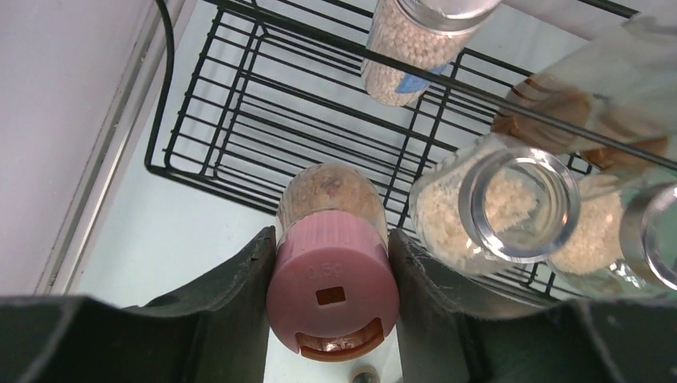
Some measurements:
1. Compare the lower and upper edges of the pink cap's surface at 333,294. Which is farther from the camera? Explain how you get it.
Normal (right, down, forward): (0.01, 0.24, -0.97)
Result: The lower edge.
